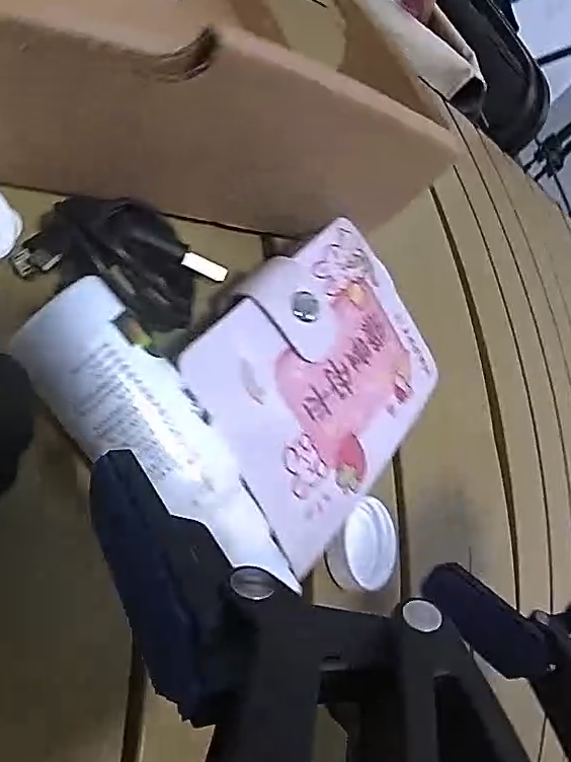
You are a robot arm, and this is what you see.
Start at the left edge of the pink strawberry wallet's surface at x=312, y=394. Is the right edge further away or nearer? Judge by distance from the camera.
further away
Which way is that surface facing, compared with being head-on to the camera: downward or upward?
up
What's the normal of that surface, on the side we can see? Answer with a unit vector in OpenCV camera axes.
(0.66, -0.24, -0.71)
